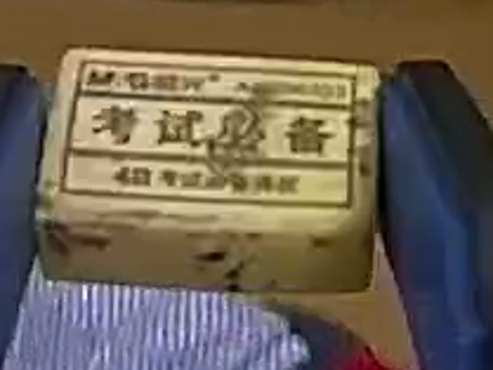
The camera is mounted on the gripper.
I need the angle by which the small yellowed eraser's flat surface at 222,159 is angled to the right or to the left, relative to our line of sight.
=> 6 deg left.
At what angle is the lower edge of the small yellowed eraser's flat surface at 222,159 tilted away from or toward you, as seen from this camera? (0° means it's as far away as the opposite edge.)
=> 45 deg toward.
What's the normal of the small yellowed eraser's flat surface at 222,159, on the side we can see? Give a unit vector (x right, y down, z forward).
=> [-0.06, -0.70, -0.71]
